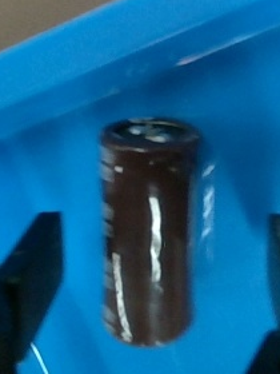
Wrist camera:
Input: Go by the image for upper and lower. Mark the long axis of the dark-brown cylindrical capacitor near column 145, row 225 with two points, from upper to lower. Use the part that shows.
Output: column 144, row 119 and column 146, row 345
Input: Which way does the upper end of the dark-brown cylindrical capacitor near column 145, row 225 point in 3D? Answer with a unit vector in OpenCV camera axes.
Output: [-0.02, -0.93, -0.37]
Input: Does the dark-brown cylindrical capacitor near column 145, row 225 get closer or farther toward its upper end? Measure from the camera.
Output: Closer
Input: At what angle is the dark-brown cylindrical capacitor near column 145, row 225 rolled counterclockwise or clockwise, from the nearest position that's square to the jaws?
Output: Clockwise by 2°
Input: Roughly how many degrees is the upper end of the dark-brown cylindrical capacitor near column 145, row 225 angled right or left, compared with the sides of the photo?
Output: 0°
